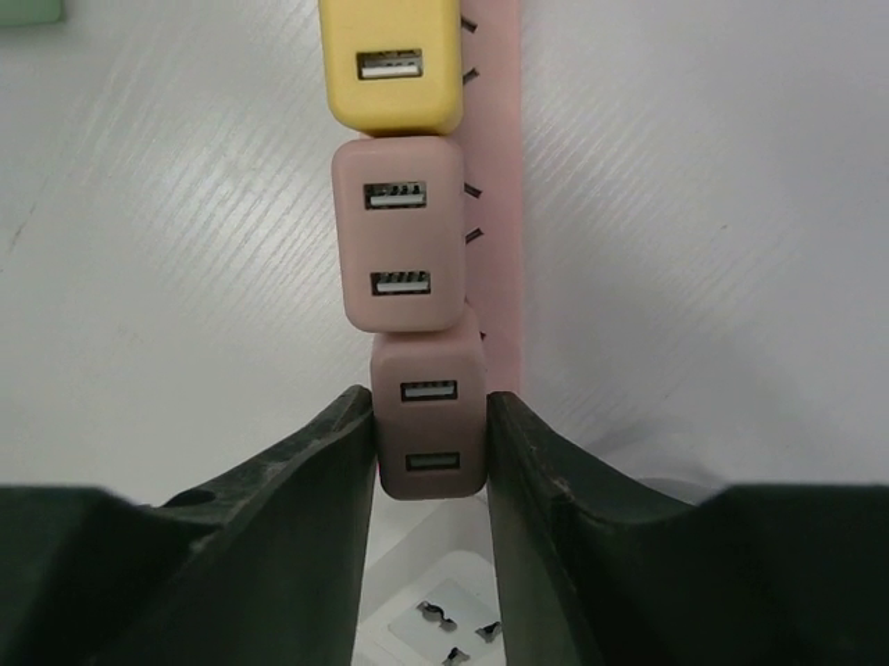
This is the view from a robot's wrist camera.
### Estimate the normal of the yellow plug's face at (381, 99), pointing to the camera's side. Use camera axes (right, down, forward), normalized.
x=-0.04, y=0.32, z=-0.95

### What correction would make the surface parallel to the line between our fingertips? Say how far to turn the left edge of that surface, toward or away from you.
turn it 3 degrees toward me

